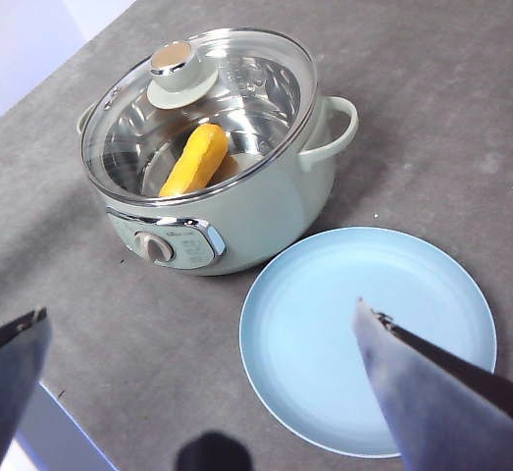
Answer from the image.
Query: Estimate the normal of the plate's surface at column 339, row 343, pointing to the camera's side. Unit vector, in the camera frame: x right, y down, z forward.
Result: x=-0.23, y=-0.56, z=-0.80
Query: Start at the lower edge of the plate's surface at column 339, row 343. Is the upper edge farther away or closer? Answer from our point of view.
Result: farther away
